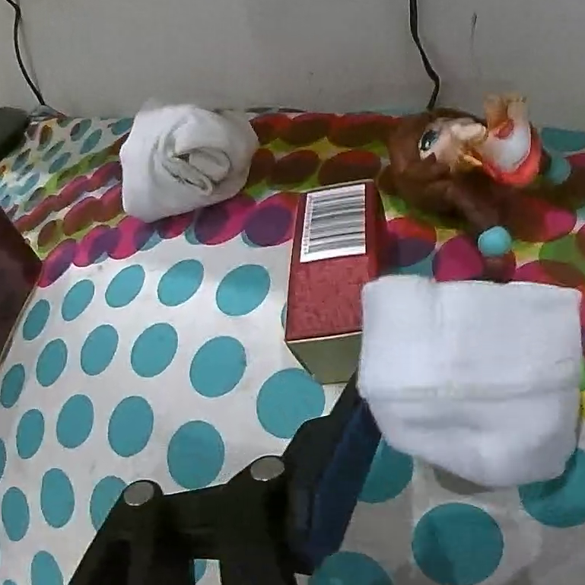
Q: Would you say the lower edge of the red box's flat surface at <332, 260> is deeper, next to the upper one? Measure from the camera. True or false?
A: False.
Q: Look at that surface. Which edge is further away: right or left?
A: Left.
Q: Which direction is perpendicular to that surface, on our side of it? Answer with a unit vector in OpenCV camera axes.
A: x=-0.35, y=-0.56, z=-0.75
